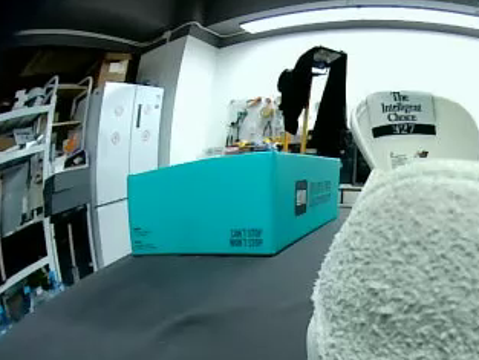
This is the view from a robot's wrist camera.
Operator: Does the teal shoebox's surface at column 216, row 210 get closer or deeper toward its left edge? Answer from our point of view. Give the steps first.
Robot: Normal (right, down, forward): (-0.51, 0.05, -0.86)
Result: deeper
